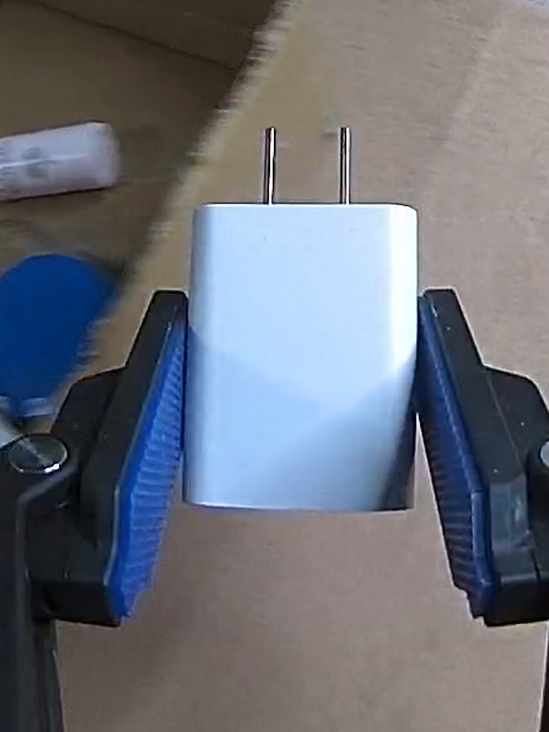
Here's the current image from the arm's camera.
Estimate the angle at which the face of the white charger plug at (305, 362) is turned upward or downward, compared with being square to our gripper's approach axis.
31 degrees up
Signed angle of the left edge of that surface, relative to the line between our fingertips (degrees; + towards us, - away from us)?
-2
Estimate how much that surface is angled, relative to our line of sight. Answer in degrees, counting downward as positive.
3
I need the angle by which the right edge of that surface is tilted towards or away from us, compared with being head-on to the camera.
2 degrees towards
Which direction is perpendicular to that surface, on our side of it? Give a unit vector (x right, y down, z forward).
x=-0.07, y=0.05, z=-1.00
